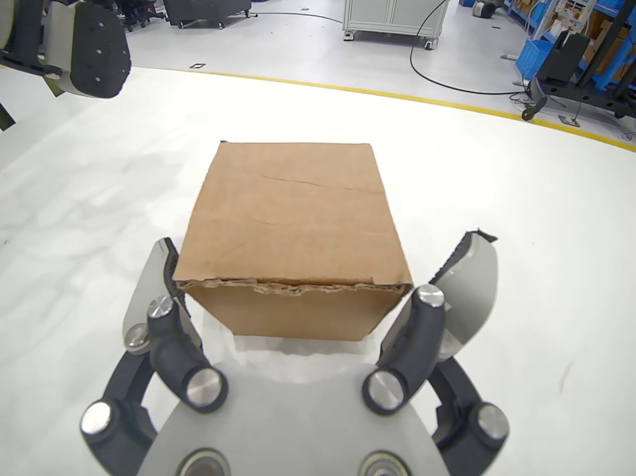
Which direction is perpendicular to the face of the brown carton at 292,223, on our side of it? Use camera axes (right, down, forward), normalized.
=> x=0.02, y=-0.53, z=-0.85
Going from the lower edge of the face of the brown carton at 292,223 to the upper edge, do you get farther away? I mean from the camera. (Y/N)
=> Y
